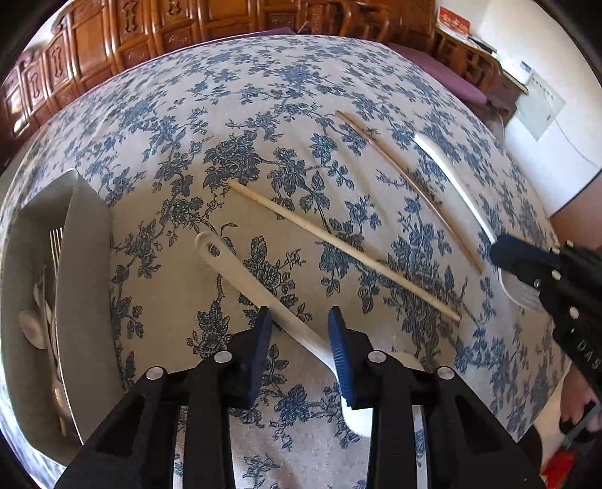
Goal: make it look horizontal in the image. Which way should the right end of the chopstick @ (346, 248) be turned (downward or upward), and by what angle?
turn it upward by 30 degrees
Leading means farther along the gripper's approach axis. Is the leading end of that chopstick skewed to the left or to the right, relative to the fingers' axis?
to the left
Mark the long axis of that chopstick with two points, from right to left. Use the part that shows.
(460, 319) and (227, 182)
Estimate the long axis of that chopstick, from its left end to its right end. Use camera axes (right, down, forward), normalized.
(0.85, 0.50, -0.16)
